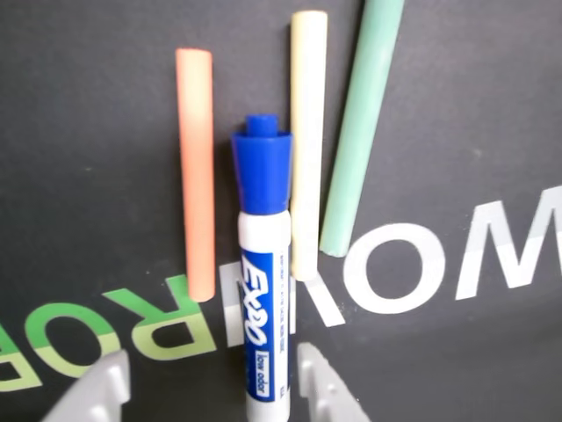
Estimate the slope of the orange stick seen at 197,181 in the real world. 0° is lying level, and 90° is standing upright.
1 degree.
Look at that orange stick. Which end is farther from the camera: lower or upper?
Lower.
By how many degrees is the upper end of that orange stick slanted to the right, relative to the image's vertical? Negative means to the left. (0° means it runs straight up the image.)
-2
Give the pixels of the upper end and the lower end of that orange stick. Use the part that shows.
192,48 and 202,301
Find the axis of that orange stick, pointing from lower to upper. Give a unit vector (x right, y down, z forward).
(0.07, -0.93, -0.37)
